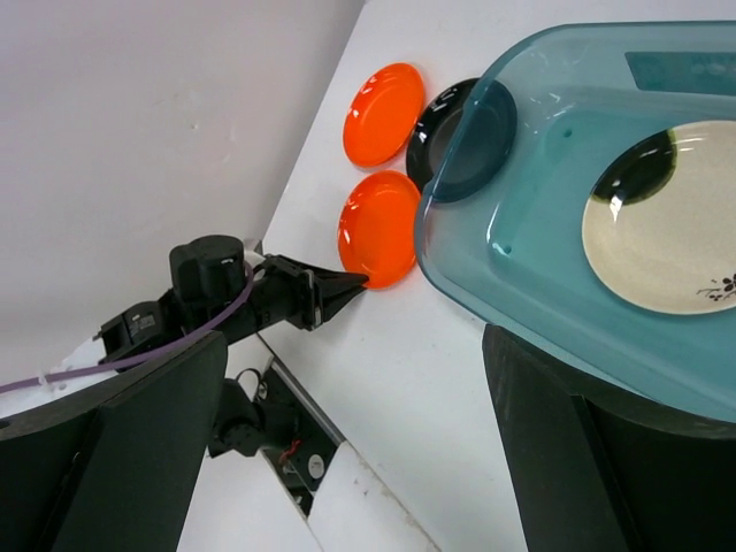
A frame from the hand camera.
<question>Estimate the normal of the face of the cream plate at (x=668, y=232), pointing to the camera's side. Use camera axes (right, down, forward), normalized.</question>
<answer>x=-0.68, y=-0.21, z=-0.70</answer>
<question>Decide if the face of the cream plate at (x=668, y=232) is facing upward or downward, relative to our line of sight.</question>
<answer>Upward.</answer>
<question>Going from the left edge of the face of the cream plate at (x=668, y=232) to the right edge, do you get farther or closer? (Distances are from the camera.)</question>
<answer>Closer.</answer>
